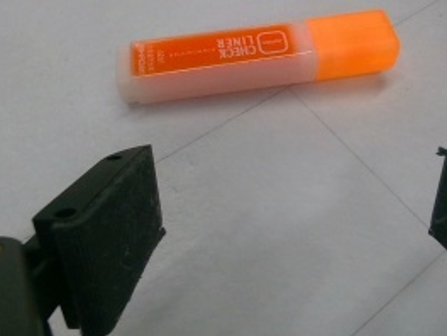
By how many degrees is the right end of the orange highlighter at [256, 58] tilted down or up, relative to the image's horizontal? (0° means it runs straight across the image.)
8° up.

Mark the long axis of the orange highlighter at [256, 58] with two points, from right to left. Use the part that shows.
[398, 39] and [116, 78]

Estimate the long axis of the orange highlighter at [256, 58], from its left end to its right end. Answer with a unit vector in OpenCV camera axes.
(0.99, -0.17, -0.02)

